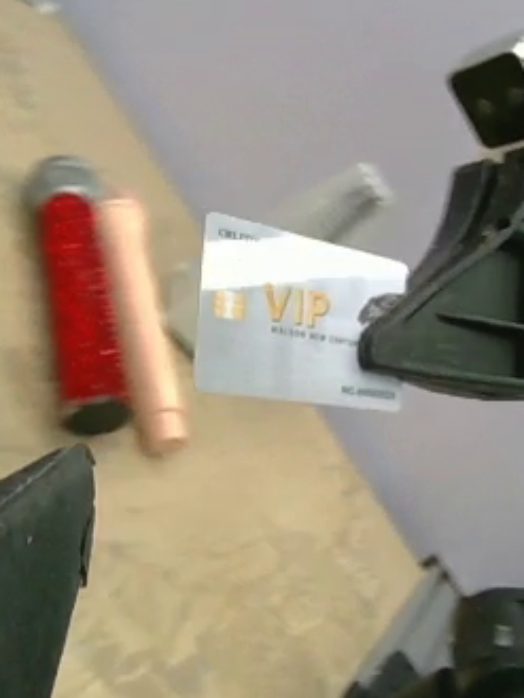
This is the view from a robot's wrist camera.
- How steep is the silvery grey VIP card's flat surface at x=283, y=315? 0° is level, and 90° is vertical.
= 45°
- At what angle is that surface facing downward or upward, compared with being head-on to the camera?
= 4° upward
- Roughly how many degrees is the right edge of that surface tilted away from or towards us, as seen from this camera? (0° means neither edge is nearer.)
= 32° away from us
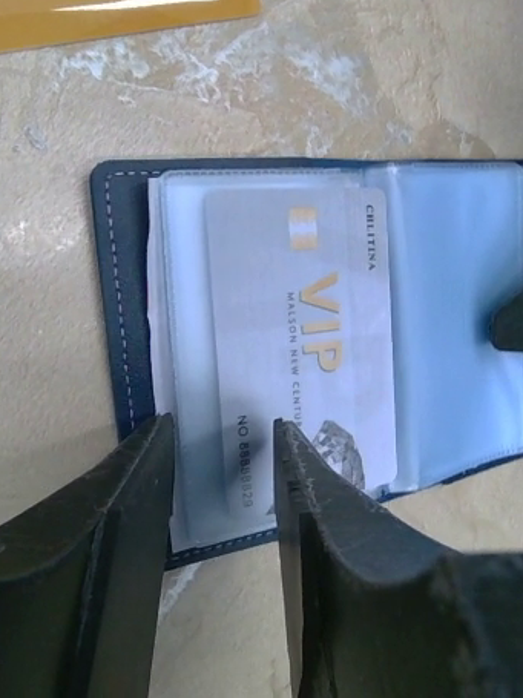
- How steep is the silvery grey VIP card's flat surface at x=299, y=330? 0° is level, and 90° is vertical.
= 1°
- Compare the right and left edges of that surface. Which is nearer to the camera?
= The left edge
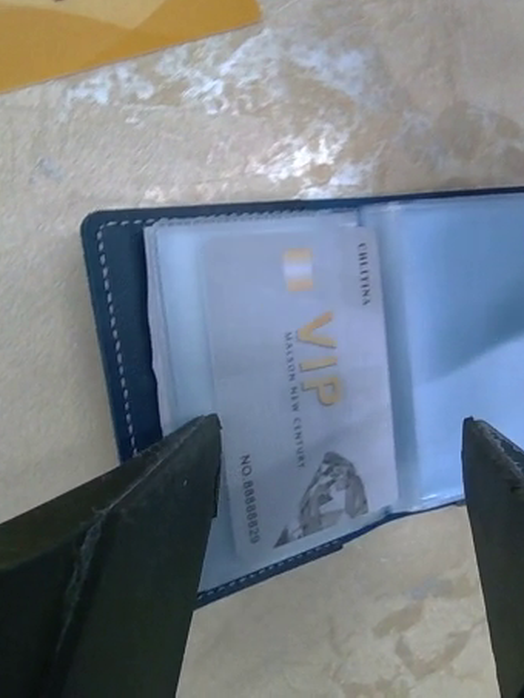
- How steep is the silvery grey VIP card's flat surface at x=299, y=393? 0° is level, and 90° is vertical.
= 9°
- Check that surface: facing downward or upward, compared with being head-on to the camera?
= Downward
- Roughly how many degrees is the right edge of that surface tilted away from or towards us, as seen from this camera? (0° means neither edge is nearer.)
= 27° away from us
